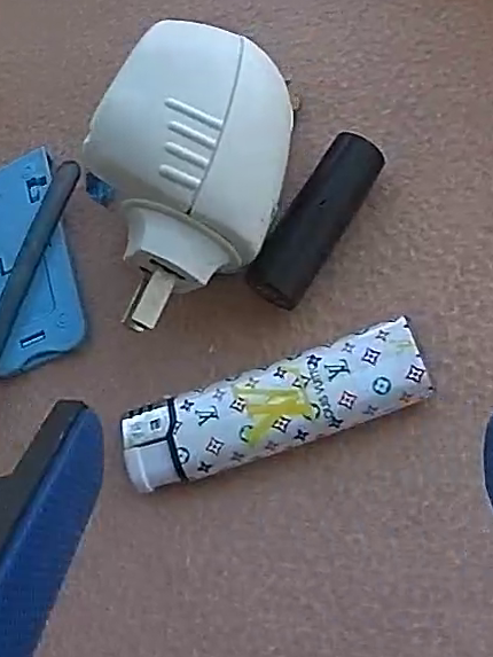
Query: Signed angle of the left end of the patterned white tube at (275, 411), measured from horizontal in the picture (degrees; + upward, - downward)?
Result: -19
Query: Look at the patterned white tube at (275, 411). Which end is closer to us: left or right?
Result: The right end.
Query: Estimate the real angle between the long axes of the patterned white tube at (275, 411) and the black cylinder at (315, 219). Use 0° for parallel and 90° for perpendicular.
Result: 43 degrees.
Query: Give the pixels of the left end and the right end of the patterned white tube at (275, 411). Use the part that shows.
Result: (124, 461) and (424, 357)
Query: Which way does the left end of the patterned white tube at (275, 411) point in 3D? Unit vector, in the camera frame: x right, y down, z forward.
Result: x=-0.93, y=0.34, z=0.15
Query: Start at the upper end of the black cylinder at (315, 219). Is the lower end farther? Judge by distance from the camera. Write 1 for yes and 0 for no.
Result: 0
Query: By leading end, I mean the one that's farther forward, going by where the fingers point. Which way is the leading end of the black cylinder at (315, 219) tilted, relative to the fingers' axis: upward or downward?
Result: Upward.
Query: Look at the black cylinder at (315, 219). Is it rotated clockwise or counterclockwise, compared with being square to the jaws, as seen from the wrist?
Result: Clockwise.
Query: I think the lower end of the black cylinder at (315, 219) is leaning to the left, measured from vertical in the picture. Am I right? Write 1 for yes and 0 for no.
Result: 1
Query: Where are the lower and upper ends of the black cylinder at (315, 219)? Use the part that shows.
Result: (266, 301) and (365, 137)
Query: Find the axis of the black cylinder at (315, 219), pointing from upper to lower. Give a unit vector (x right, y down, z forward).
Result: x=-0.51, y=0.84, z=-0.17
